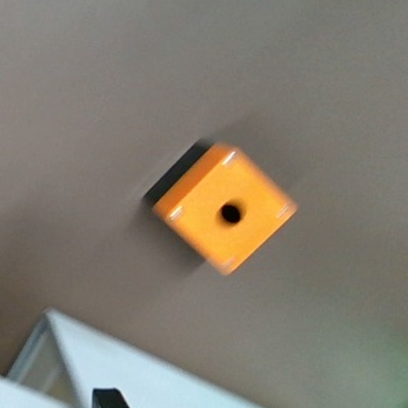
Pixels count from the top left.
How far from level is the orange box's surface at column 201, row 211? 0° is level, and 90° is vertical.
1°
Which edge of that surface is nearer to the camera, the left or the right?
left
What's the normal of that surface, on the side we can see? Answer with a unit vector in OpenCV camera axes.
x=0.40, y=0.24, z=-0.88
